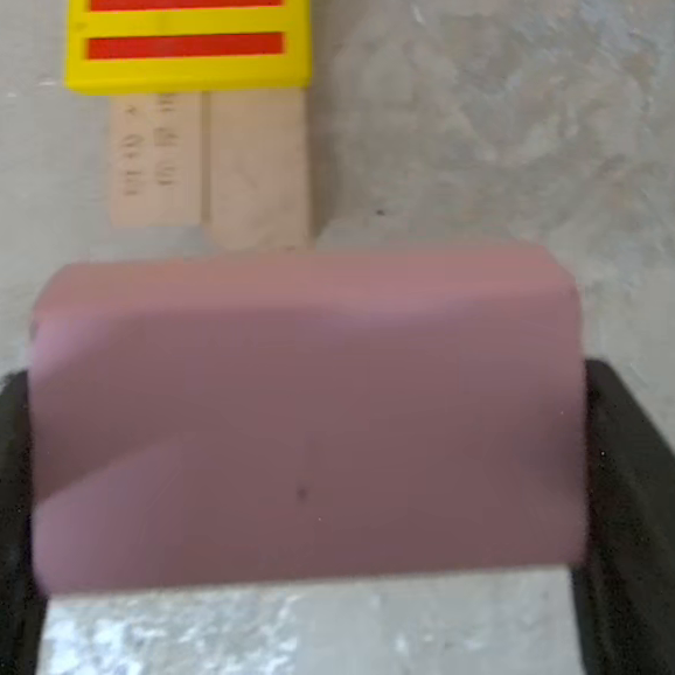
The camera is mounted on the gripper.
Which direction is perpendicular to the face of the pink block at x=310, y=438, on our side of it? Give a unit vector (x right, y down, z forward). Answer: [0.06, 0.30, -0.95]
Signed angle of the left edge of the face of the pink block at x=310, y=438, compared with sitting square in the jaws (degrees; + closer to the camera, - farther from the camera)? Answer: 0
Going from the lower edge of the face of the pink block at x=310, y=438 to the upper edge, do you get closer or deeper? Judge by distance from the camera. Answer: Closer
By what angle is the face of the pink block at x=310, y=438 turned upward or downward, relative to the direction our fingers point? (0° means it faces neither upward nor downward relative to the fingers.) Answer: Upward by 33°
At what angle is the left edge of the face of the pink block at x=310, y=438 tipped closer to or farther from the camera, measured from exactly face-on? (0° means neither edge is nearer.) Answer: Closer to the camera by 2°
